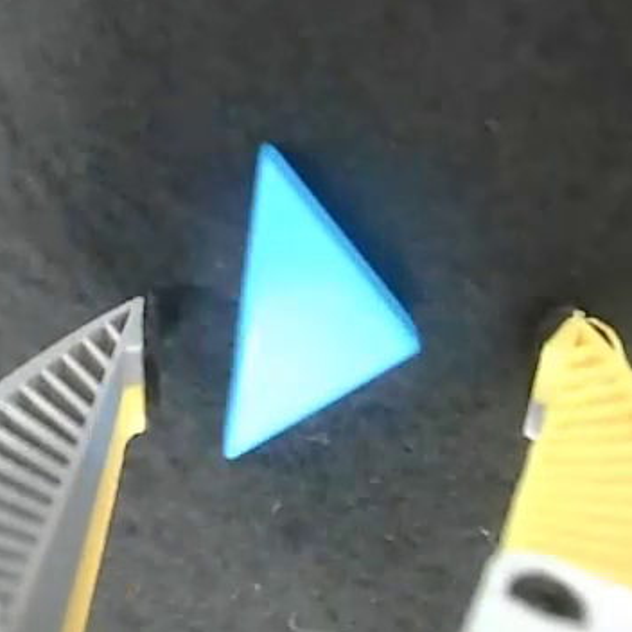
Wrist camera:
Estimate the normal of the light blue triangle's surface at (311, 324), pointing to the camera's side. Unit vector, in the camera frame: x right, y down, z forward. (0.04, 0.46, -0.89)
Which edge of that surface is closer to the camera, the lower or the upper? Upper.
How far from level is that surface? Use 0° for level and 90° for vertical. 4 degrees.
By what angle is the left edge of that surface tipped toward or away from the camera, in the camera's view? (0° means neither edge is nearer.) Toward by 2 degrees.
